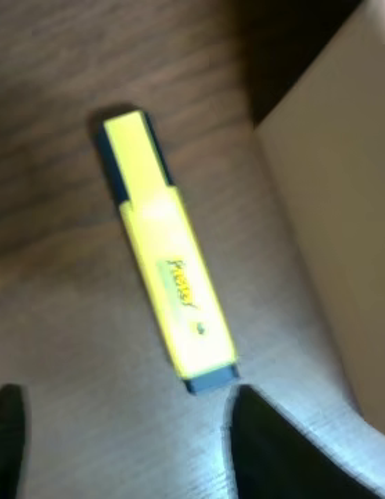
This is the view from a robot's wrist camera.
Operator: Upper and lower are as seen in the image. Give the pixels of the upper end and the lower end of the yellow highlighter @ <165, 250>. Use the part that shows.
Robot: <119, 115> and <212, 388>
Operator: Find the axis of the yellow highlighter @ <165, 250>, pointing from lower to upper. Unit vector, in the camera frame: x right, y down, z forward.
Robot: x=-0.32, y=-0.95, z=-0.03
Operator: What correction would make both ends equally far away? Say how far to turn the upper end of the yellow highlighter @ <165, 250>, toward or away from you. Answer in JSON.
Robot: {"turn": "away", "degrees": 1}
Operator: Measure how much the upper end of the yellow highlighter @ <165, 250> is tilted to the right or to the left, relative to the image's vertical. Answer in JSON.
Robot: {"direction": "left", "degrees": 19}
